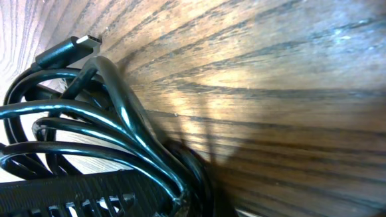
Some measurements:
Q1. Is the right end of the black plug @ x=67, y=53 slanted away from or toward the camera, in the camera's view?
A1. Toward

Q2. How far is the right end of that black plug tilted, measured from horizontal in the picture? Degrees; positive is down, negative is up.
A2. -27

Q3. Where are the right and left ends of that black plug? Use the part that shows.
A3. x=98, y=37 and x=34, y=70

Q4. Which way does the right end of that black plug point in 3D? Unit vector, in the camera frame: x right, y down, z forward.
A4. x=0.90, y=-0.40, z=-0.17

